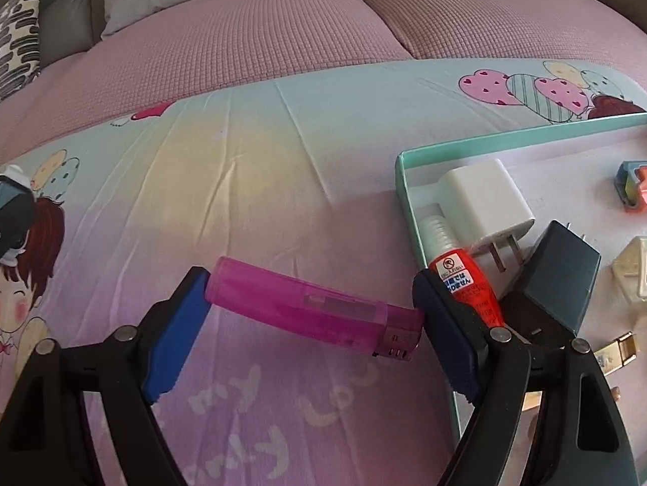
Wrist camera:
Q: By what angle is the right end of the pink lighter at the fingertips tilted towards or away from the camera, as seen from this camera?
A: towards the camera by 6 deg
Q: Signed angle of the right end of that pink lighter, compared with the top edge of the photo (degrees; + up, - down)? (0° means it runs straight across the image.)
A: -17
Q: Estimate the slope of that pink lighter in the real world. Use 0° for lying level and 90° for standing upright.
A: 7 deg
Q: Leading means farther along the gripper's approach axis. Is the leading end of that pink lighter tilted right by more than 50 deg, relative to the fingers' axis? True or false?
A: false
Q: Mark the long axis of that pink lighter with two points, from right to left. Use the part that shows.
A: <420, 340> and <208, 275>
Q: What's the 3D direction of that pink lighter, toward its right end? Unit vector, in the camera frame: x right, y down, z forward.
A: [0.95, 0.27, -0.12]
